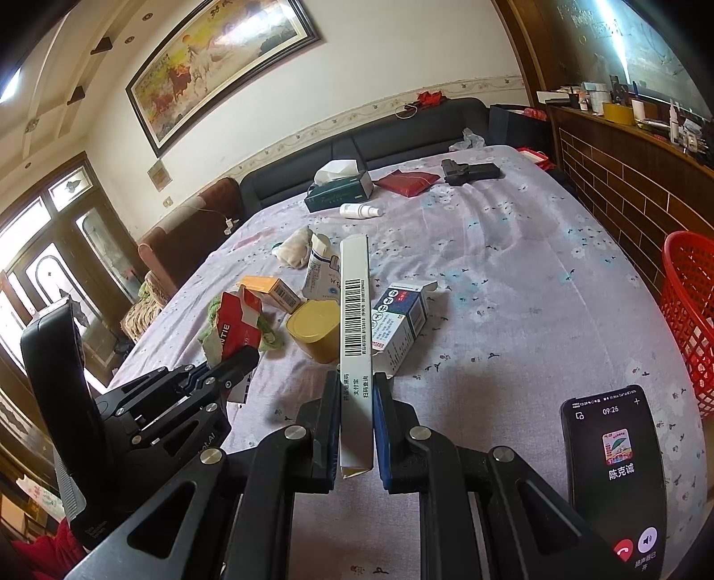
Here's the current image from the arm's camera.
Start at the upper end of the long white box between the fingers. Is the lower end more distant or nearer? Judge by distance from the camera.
Nearer.
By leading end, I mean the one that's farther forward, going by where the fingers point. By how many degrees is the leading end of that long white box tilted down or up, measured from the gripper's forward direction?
58 degrees up.
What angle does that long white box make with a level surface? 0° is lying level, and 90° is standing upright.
29 degrees.
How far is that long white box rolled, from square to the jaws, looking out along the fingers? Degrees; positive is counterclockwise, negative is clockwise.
1
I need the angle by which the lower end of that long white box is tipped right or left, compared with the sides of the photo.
1 degree right.
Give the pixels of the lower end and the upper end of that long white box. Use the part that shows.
358,478 and 353,234
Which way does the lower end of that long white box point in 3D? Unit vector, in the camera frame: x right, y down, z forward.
[0.02, 0.93, -0.37]
